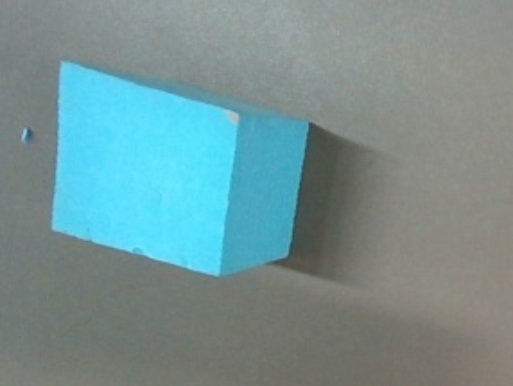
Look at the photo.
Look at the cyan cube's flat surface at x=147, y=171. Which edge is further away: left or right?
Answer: Left
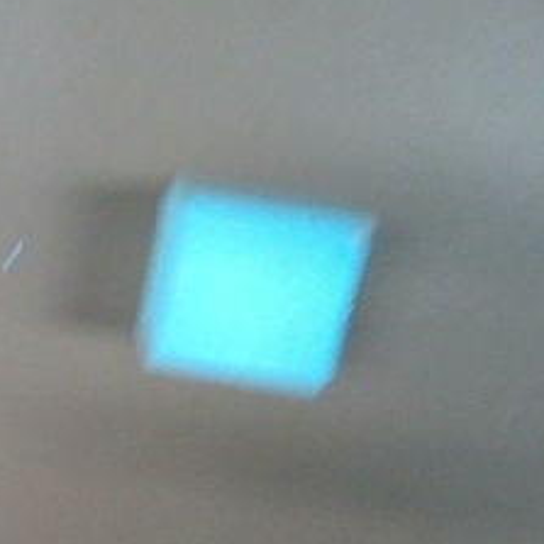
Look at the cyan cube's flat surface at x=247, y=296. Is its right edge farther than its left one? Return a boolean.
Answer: True
